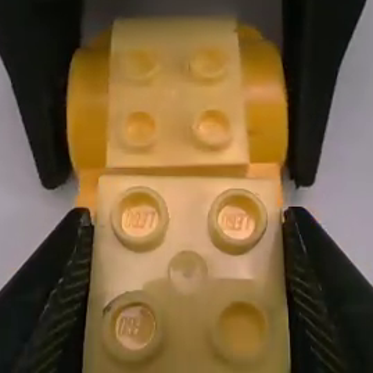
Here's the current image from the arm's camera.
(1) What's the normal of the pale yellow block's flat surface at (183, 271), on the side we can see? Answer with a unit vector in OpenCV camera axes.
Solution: [0.00, -0.30, -0.95]
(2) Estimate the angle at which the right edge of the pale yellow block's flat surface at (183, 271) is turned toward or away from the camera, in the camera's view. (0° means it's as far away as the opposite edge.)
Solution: 0 deg
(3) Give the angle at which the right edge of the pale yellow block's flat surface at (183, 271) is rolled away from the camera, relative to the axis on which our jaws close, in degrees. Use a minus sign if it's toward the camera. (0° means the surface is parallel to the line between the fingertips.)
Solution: 0
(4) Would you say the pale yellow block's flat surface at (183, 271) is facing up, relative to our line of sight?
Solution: Yes
